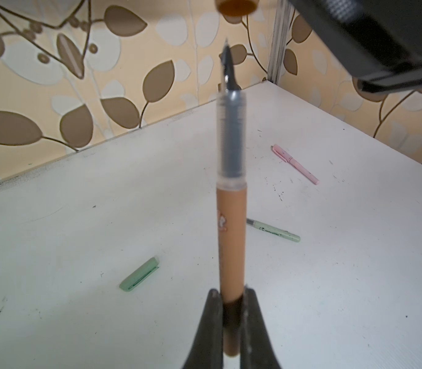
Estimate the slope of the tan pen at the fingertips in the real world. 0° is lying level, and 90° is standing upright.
57 deg
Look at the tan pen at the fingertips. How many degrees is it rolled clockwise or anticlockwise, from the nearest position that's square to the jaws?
0 deg
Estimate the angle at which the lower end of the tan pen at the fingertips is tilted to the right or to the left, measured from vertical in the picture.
0 deg
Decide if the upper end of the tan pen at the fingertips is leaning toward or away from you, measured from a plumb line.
away
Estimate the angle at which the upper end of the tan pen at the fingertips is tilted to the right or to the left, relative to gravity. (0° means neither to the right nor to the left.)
2 deg left
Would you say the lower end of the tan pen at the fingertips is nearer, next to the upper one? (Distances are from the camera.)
no
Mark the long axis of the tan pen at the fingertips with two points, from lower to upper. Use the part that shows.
(232,355) and (231,42)
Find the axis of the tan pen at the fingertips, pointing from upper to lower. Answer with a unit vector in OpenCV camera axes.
(0.03, 0.96, 0.27)
